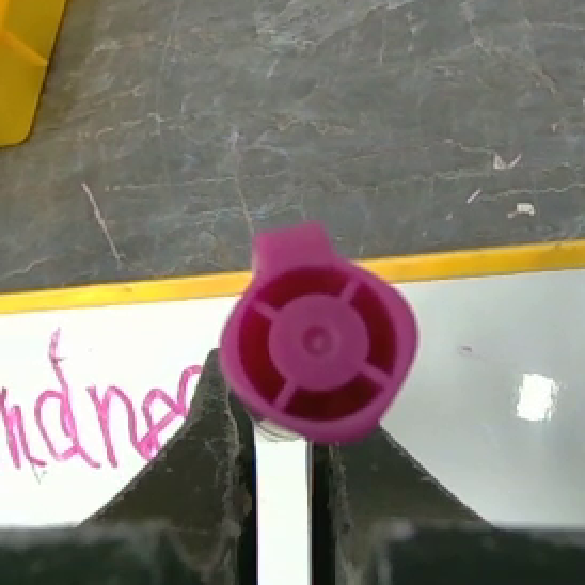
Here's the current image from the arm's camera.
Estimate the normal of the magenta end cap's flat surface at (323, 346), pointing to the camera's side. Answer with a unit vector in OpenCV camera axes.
[-0.05, 0.14, -0.99]
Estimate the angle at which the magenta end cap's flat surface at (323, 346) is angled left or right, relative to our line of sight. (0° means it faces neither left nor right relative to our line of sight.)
Left by 1 degree
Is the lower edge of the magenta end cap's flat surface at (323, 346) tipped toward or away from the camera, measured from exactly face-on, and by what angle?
Away by 12 degrees
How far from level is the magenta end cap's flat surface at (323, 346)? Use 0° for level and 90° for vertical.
39 degrees
